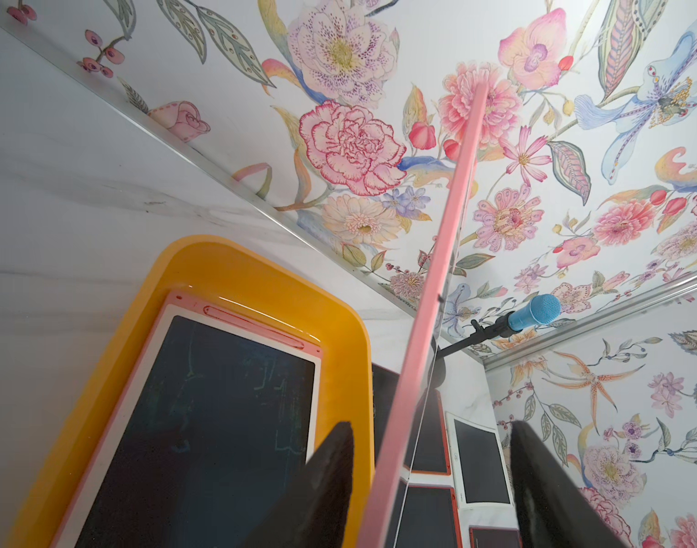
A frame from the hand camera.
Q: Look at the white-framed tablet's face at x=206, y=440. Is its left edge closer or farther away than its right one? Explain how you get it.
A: Normal (right, down, forward): x=0.71, y=-0.43, z=-0.55
Result: closer
